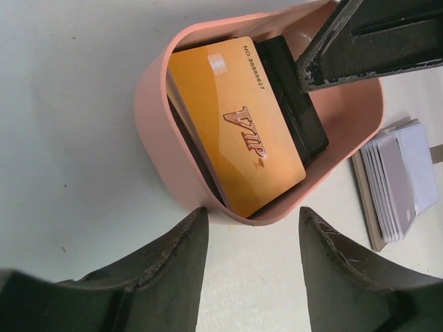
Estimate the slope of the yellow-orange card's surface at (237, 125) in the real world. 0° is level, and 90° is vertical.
6 degrees
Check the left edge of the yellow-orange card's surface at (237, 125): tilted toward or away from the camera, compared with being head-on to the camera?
toward
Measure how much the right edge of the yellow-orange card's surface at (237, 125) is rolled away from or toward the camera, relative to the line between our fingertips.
away by 34 degrees
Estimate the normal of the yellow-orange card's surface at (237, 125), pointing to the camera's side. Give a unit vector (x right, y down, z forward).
[0.47, -0.12, -0.87]
